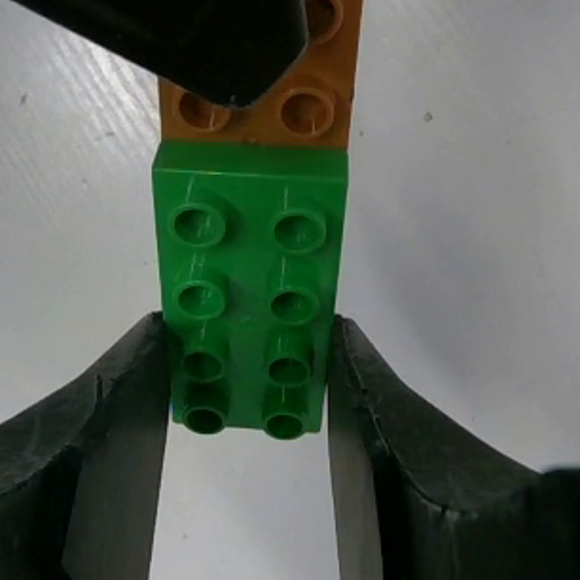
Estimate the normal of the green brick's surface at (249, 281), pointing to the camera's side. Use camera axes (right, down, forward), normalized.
(-0.03, 0.64, -0.76)
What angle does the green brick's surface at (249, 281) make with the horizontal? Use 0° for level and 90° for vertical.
24°
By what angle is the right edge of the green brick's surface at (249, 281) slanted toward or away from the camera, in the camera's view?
6° toward
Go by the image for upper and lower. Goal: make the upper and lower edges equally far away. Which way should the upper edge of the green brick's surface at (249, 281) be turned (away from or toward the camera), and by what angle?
turn it 40° away from the camera
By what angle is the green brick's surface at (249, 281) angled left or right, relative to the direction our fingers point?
2° left
